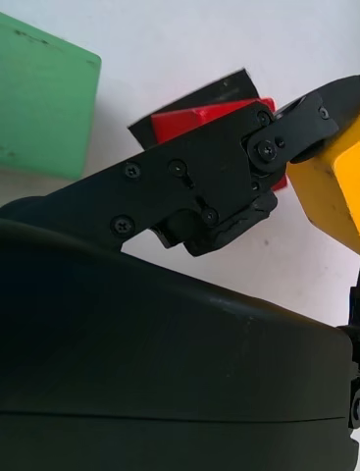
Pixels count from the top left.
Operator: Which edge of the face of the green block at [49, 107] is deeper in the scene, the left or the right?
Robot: Right
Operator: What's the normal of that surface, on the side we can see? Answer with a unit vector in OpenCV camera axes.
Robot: [0.51, 0.18, -0.84]
